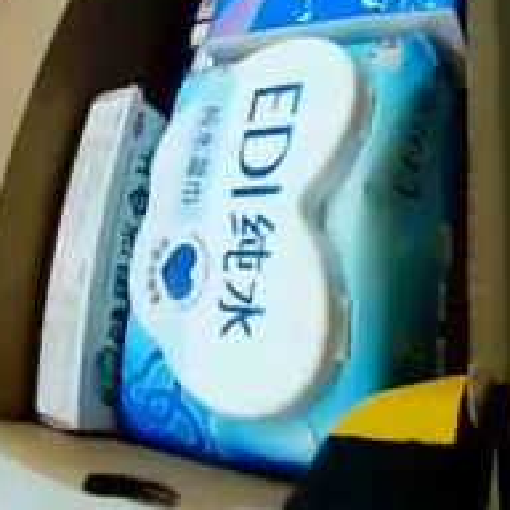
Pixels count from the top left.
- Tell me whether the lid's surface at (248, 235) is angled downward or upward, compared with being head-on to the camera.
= Up.
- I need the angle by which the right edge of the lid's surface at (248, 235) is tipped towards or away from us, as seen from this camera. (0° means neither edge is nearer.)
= 35° towards.
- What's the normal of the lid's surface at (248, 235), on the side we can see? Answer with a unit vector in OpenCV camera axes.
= [-0.54, -0.27, -0.80]
